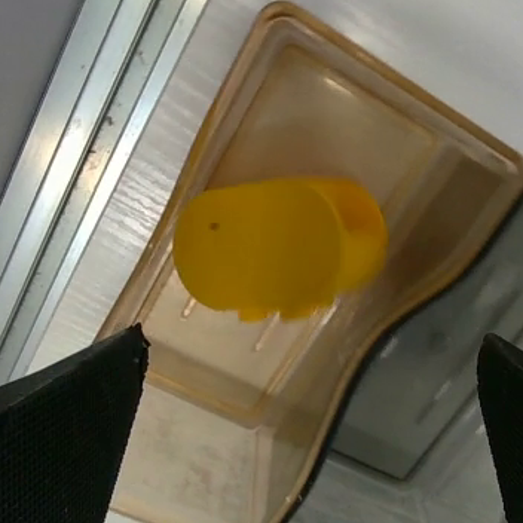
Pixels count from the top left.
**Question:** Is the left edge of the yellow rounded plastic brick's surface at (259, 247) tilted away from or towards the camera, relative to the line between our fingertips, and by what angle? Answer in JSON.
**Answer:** {"direction": "away", "degrees": 1}

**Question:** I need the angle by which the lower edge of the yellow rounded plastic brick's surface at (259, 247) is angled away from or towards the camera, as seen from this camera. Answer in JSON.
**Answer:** {"direction": "away", "degrees": 7}

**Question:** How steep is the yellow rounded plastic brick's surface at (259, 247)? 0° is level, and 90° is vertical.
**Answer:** 14°

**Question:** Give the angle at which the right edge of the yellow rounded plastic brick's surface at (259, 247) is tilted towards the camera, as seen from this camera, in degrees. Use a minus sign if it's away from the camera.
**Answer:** 9

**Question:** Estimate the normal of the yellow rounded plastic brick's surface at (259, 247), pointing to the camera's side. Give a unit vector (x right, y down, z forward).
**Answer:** (-0.15, 0.14, -0.98)

